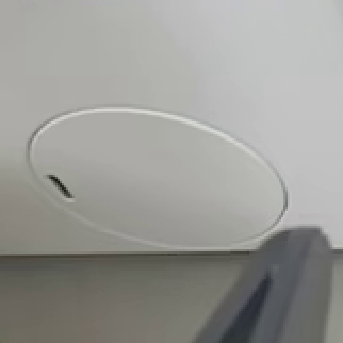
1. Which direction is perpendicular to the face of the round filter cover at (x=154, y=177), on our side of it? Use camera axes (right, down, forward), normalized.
(-0.22, 0.83, -0.50)
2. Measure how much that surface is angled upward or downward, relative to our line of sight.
Downward by 59 deg.
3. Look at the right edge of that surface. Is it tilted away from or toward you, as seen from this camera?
Toward me.
